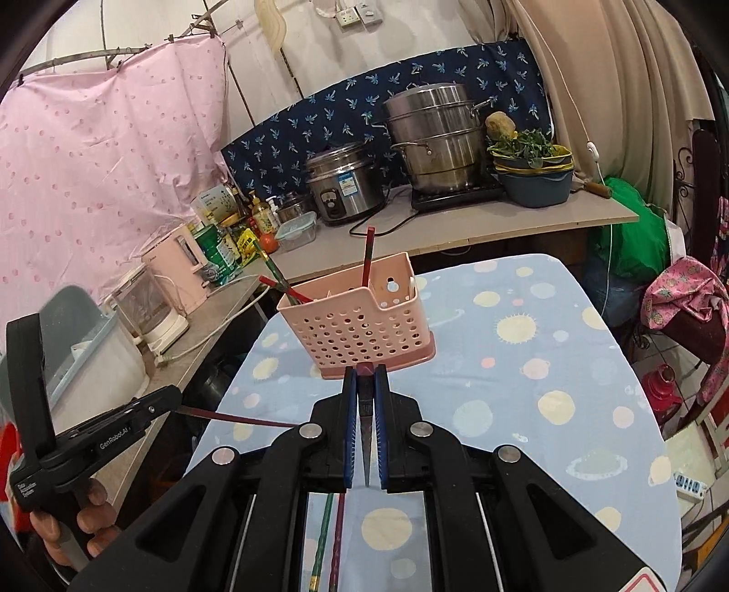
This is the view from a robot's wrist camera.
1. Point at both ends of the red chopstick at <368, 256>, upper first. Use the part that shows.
<371, 226> and <364, 286>
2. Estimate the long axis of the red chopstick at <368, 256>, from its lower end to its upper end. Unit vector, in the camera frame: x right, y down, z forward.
[0.09, -0.75, -0.65]
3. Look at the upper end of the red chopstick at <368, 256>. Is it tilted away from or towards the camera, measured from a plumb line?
towards the camera
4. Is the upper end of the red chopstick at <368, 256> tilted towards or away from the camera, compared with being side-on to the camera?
towards the camera
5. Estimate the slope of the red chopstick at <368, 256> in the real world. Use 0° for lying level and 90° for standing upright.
63°
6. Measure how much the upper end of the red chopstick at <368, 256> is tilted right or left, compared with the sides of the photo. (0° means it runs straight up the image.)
7° right
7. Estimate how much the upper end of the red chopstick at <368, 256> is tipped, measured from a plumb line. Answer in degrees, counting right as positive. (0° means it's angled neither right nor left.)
24
